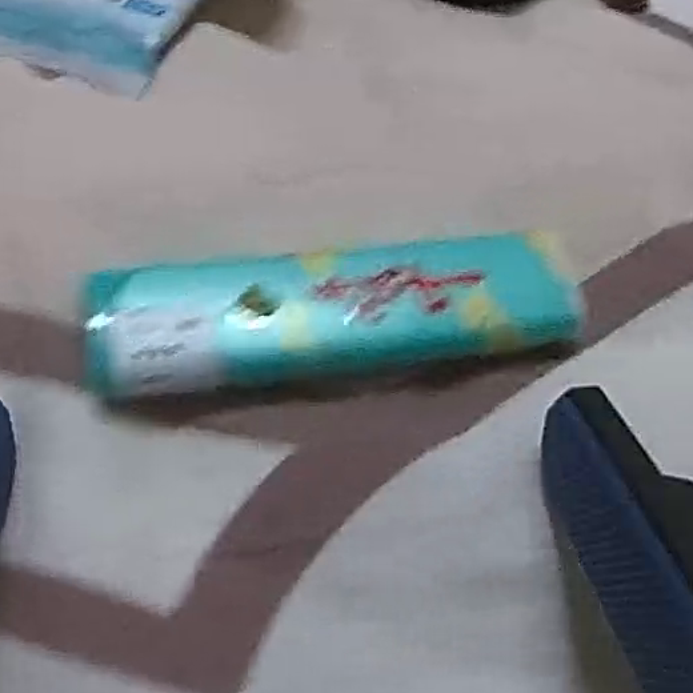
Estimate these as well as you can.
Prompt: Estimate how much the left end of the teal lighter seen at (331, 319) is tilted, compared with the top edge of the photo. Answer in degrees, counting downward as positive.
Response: 7

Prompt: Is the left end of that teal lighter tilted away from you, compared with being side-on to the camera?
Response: no

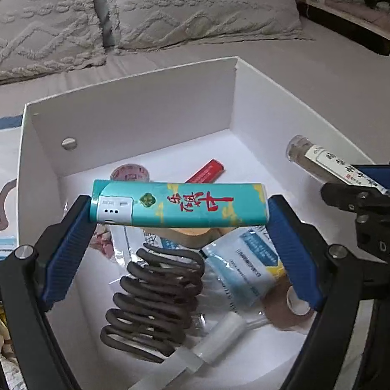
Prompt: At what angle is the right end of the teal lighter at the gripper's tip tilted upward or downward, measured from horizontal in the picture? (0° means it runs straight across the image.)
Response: 2 degrees down

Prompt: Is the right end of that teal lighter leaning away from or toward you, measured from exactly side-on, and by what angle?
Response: 2 degrees away

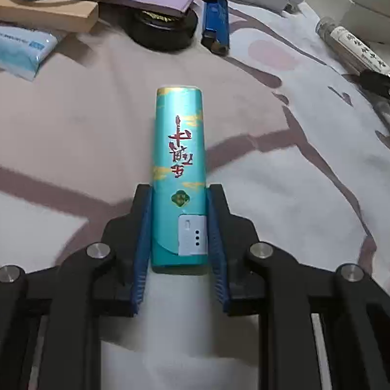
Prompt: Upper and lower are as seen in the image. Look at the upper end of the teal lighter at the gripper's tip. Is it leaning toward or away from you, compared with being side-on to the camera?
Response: away

